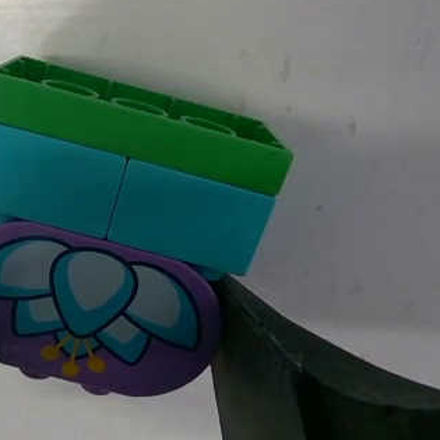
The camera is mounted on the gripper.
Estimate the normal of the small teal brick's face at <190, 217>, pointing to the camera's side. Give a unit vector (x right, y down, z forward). (0.16, 0.33, -0.93)
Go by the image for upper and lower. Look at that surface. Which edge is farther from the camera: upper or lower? lower
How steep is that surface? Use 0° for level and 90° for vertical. 6°
